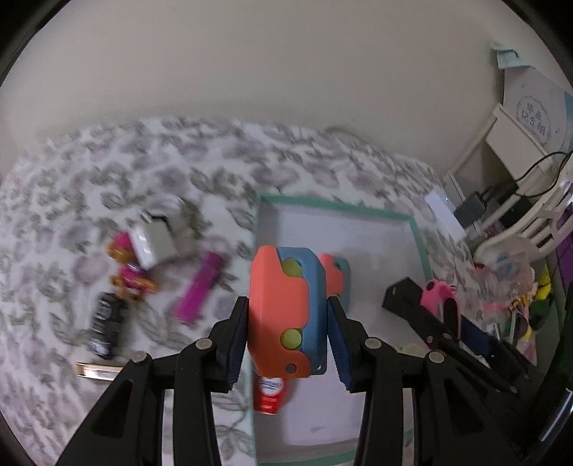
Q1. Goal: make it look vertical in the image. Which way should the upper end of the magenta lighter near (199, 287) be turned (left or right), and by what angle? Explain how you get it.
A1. Ends: upper (219, 254); lower (181, 321)
Result: Turn it 29 deg left

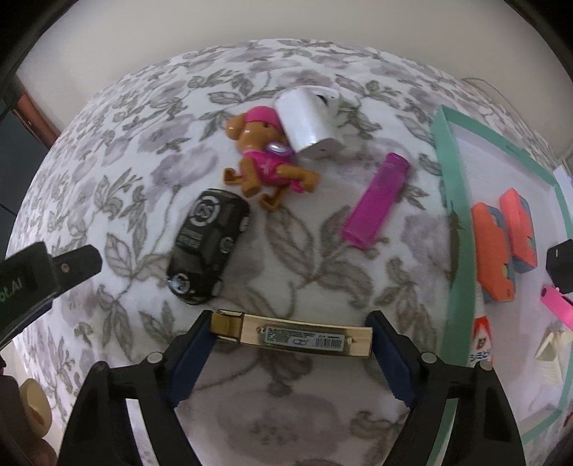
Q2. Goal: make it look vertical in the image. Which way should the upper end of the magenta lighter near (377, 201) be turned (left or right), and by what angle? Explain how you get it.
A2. Ends: upper (400, 155); lower (353, 246)
Result: Turn it 28 deg left

